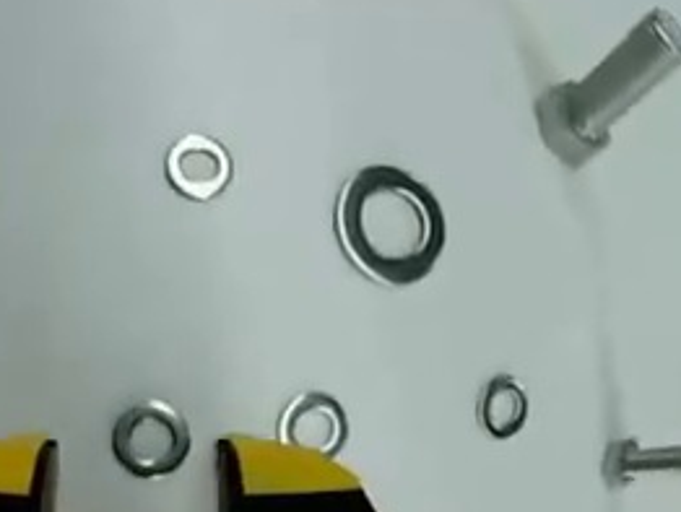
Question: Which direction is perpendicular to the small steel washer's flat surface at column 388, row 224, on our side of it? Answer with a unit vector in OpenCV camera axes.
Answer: (0.34, -0.29, -0.89)

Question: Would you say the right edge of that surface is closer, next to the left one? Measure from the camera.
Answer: no

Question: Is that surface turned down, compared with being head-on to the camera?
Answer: no

